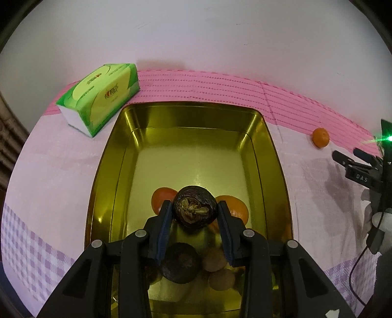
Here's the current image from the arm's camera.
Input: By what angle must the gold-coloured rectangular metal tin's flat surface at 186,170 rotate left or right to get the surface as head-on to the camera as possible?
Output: 0 deg
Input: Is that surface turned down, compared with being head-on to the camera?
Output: no
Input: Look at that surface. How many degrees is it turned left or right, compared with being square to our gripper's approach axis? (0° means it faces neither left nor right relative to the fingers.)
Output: 3 deg right
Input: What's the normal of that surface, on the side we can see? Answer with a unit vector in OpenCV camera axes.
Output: [0.06, -0.51, -0.86]
